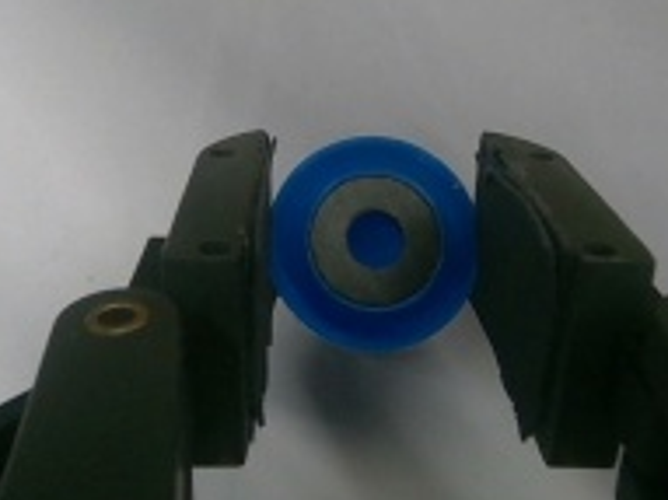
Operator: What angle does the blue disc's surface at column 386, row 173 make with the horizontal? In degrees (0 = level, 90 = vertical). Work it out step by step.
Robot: Normal (right, down, forward): (0.03, 0.00, -1.00)
Up: (0.03, -0.41, -0.91)
Result: 25°
